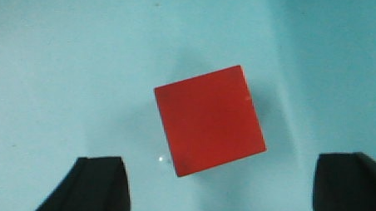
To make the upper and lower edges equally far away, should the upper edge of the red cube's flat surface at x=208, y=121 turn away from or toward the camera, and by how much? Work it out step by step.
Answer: Normal (right, down, forward): x=0.03, y=-0.11, z=-0.99
Result: turn it 4° toward the camera
